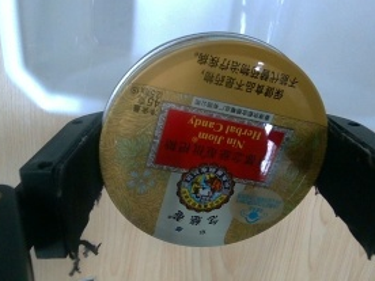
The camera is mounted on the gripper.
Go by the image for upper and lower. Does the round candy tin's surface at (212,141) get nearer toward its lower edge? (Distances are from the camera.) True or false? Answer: False.
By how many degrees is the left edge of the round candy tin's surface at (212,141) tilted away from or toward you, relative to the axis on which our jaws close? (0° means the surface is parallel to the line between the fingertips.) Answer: 2° toward.
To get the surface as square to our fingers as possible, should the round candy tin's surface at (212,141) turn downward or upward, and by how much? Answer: 0°.
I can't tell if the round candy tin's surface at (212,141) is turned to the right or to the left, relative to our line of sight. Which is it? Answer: Right.
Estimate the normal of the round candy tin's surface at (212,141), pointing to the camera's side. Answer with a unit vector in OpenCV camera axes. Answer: x=0.07, y=0.38, z=-0.92
